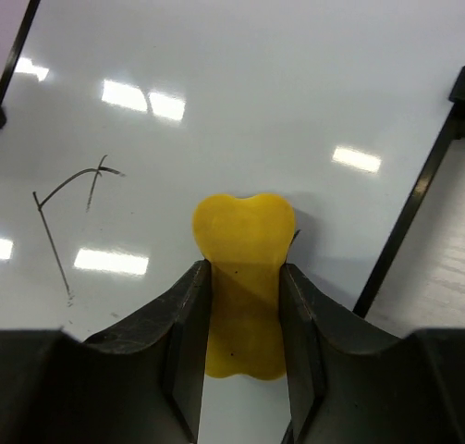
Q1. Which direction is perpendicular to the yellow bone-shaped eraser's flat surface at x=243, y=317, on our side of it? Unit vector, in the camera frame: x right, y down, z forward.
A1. (-0.07, 0.13, -0.99)

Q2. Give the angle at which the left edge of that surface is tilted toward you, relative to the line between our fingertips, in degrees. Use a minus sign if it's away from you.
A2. -2

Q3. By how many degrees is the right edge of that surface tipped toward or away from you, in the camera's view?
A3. 3° toward me.

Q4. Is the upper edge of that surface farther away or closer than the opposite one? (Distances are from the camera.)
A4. Closer.

